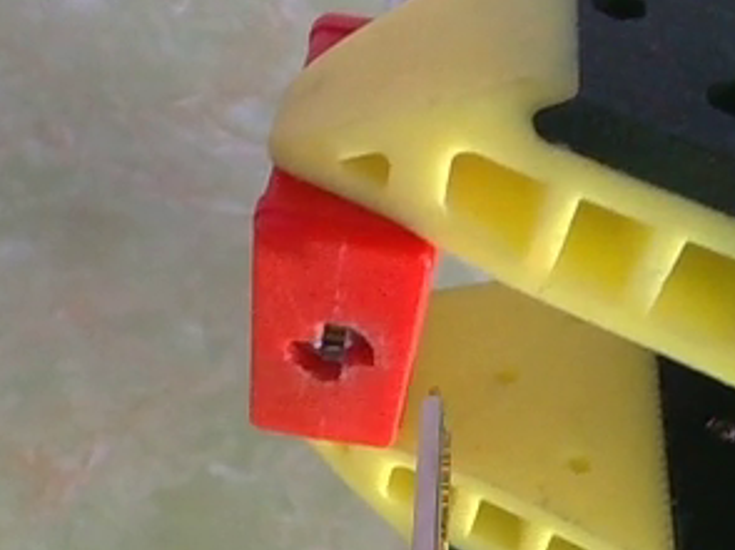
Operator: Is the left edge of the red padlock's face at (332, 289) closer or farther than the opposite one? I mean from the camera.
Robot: Farther.
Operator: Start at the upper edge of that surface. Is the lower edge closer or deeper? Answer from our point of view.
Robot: Deeper.
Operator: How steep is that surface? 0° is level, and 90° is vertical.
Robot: 80 degrees.
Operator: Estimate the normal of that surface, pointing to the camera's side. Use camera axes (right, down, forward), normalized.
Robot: (-0.18, 0.66, -0.73)
